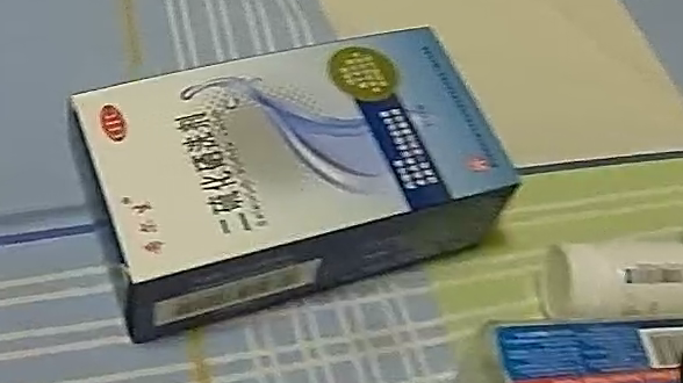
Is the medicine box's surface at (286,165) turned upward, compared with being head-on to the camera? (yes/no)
Yes.
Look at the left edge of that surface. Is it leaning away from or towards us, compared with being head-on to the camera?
Towards.
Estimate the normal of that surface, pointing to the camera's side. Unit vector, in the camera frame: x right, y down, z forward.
[0.22, -0.53, -0.82]
